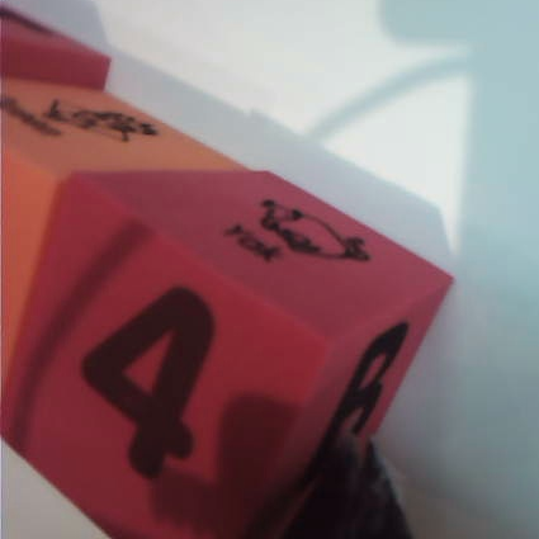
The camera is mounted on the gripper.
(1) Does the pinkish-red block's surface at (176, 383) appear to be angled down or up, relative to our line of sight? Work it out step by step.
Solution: Normal (right, down, forward): (-0.57, 0.14, -0.81)
Result: down
